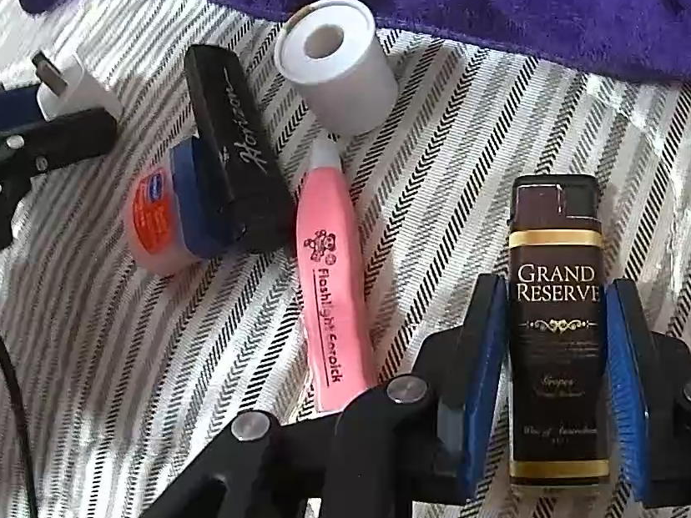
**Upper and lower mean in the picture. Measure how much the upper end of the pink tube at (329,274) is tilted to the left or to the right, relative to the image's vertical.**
Left by 6 deg

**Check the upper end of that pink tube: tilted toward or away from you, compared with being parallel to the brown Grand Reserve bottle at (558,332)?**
Away

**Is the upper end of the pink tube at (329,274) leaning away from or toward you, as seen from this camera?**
Away

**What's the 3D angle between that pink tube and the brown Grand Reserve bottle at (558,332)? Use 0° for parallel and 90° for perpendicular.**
15 deg

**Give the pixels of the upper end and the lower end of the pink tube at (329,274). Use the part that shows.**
(321,135) and (350,411)

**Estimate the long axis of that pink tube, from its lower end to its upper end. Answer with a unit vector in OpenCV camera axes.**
x=-0.09, y=-0.93, z=0.35

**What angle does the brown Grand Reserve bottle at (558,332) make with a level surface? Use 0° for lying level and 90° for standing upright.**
2 deg

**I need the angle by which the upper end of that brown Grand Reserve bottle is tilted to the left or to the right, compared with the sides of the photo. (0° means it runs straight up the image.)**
Left by 1 deg

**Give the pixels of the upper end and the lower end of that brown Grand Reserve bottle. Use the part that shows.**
(556,175) and (559,488)

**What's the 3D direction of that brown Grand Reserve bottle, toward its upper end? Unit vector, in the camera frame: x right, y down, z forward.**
x=0.12, y=-0.97, z=0.20

